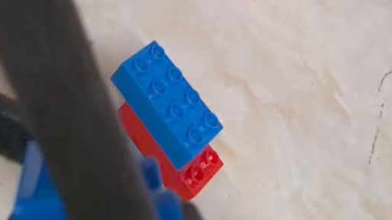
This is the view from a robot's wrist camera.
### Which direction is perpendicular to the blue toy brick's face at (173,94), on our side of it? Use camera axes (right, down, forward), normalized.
(0.47, -0.41, -0.78)

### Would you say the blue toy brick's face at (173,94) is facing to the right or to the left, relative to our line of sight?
Right

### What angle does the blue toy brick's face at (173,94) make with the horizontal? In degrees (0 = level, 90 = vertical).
3°

